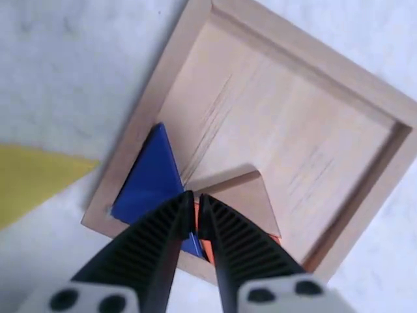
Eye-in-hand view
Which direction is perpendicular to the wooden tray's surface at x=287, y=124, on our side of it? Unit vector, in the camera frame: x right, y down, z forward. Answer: [0.01, 0.24, -0.97]
